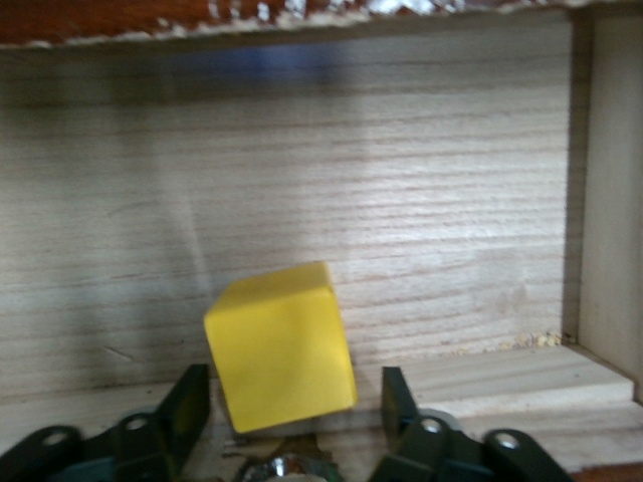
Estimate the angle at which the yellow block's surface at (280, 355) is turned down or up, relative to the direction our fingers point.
0 degrees.
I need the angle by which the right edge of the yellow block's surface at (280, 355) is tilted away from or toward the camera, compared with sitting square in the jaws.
2 degrees away from the camera.
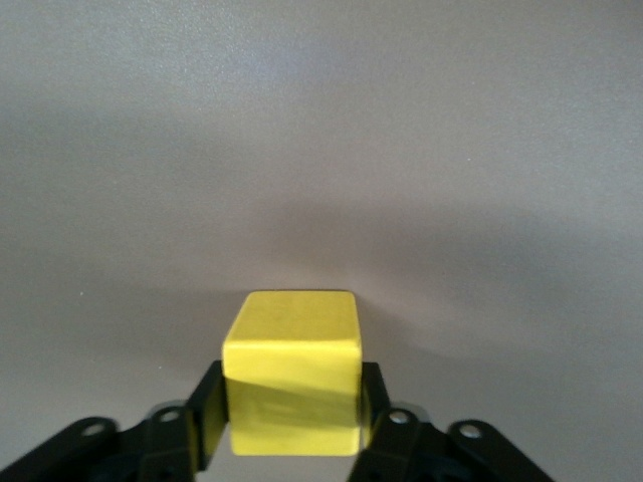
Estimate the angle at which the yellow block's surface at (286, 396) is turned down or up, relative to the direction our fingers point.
7 degrees down.
